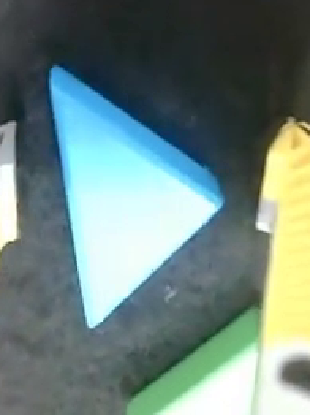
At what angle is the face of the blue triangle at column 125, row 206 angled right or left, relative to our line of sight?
Right by 3°.
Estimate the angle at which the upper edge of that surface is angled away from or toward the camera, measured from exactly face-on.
Toward by 36°.
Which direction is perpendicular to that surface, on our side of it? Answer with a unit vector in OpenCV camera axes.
x=0.08, y=0.59, z=-0.80
